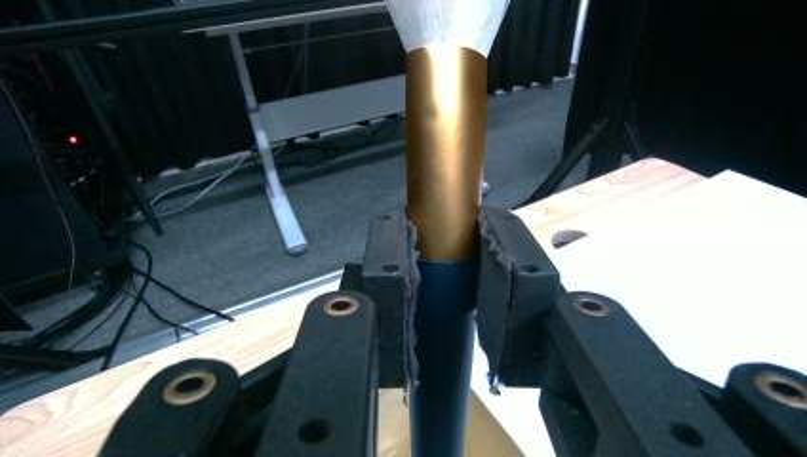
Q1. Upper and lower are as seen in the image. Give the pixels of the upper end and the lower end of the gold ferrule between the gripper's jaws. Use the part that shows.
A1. (449,45) and (440,260)

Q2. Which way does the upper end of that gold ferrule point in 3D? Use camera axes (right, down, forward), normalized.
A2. [0.02, -0.98, -0.17]

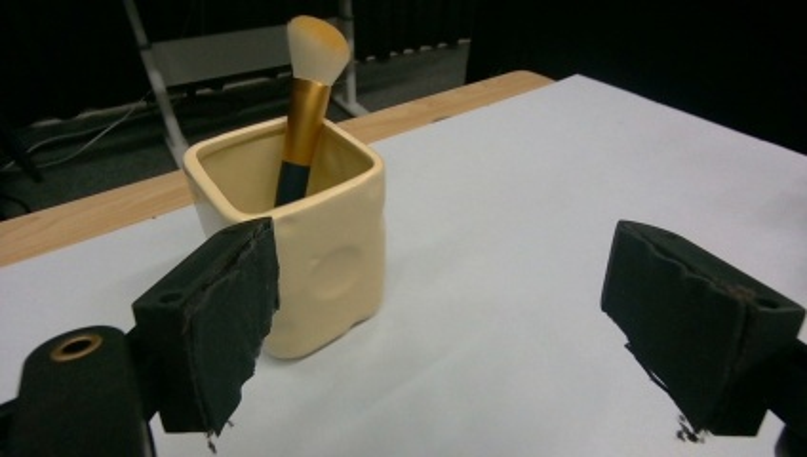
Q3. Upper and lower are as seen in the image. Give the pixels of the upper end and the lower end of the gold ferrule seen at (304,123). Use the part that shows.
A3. (312,81) and (296,164)

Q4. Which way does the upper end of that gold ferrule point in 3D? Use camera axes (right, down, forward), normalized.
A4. [0.24, -0.94, -0.23]

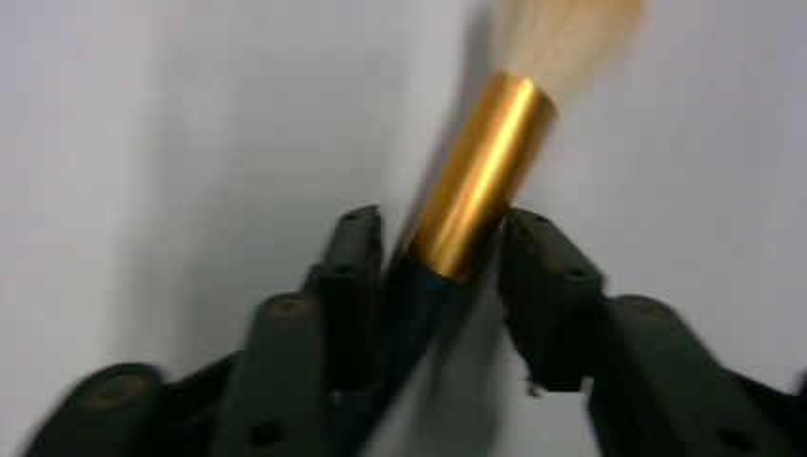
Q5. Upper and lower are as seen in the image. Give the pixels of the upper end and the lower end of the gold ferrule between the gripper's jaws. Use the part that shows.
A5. (530,79) and (434,272)

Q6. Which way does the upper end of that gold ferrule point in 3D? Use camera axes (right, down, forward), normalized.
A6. [0.44, -0.90, -0.03]

